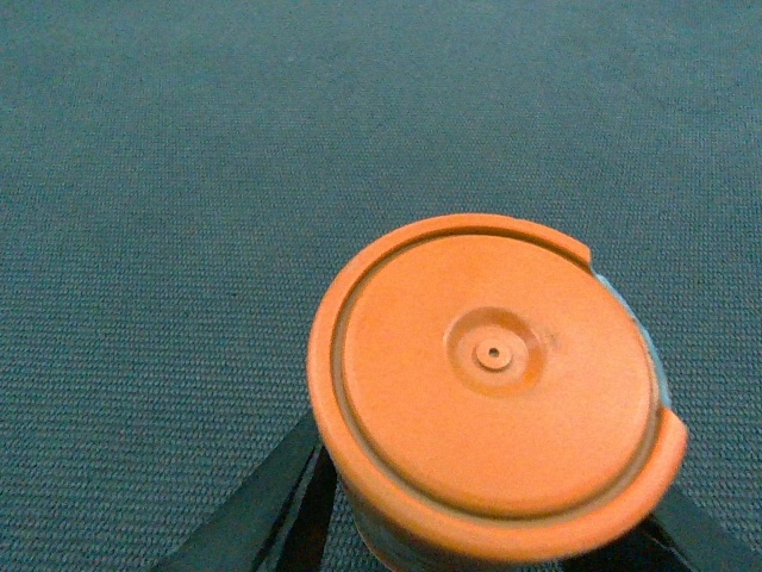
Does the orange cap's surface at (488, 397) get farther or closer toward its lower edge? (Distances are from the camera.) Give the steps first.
Normal (right, down, forward): (0.01, -0.46, -0.89)
Result: Closer
